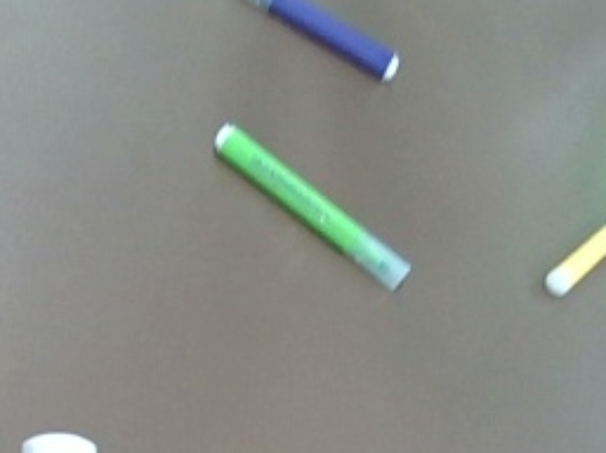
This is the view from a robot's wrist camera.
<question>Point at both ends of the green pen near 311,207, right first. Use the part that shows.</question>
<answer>403,279 and 217,134</answer>
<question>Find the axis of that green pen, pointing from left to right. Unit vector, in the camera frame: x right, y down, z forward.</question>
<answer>(0.79, 0.61, -0.03)</answer>
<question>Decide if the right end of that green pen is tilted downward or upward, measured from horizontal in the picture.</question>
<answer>downward</answer>
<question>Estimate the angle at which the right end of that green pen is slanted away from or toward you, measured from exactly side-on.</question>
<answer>toward me by 2°</answer>
